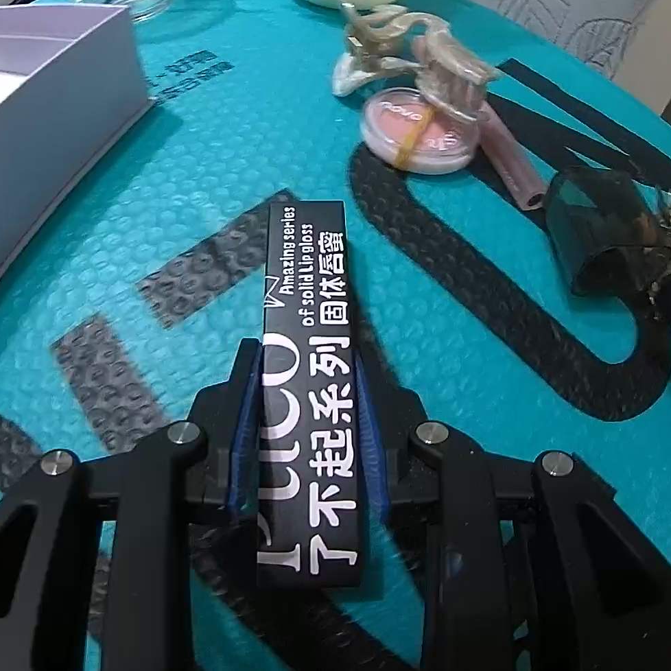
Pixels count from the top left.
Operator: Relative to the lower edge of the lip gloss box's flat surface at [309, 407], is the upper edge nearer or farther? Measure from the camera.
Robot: farther
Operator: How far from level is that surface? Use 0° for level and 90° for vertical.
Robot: 3°
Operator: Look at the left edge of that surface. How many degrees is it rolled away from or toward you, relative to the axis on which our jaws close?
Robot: away by 3°
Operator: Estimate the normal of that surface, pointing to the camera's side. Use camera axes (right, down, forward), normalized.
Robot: x=0.04, y=-0.39, z=-0.92
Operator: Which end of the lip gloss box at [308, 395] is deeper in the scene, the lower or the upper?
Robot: upper
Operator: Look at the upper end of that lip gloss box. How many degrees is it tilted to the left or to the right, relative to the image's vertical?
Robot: 0°
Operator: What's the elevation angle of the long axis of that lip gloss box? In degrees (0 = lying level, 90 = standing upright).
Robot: 1°
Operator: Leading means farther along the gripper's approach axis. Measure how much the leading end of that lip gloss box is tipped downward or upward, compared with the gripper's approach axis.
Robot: up by 39°
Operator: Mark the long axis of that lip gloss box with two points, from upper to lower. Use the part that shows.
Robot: [307, 200] and [308, 587]
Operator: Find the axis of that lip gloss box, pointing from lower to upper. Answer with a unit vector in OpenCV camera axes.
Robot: x=-0.04, y=-0.92, z=0.39
